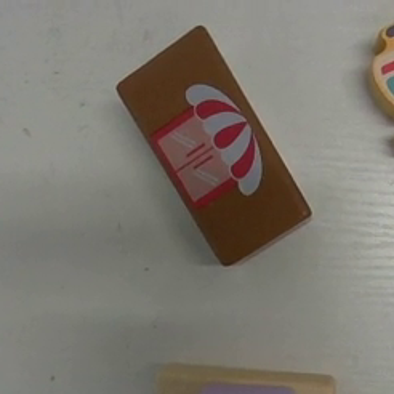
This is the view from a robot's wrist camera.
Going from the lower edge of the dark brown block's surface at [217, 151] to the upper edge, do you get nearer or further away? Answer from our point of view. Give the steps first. Normal (right, down, forward): [-0.18, -0.08, -0.98]
Result: Further away.
